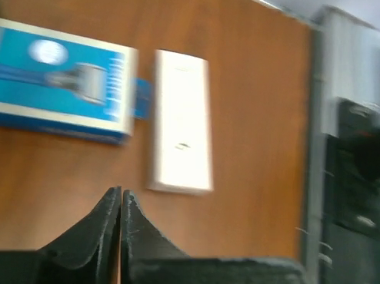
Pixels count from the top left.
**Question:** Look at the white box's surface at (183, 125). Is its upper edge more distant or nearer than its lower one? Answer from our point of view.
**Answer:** More distant

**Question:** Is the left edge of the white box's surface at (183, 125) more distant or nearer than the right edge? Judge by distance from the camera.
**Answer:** Nearer

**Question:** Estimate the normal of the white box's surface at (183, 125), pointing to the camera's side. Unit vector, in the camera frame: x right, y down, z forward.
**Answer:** [0.40, -0.36, -0.84]

